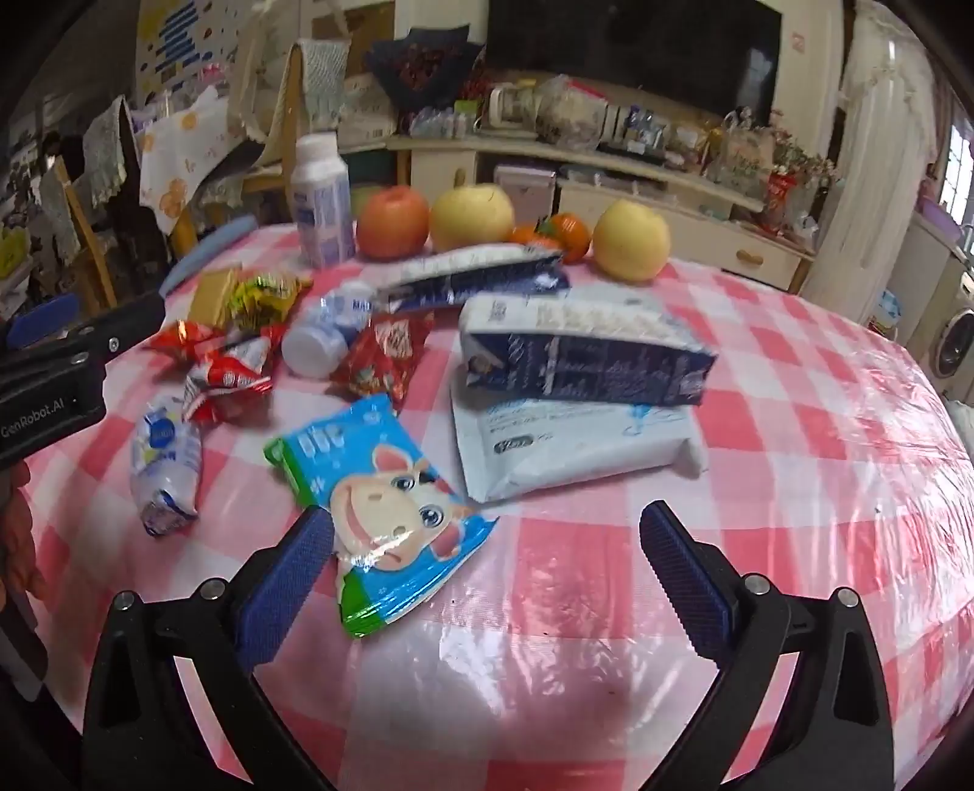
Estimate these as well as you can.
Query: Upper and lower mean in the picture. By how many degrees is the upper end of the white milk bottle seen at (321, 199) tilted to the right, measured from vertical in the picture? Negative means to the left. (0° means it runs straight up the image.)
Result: -7
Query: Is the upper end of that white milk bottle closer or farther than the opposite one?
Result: closer
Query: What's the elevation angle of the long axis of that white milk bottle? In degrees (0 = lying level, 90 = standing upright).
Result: 86 degrees
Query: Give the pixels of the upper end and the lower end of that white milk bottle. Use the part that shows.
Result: (315, 133) and (331, 265)
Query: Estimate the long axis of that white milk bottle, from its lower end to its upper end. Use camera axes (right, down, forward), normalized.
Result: [0.03, -0.74, -0.68]
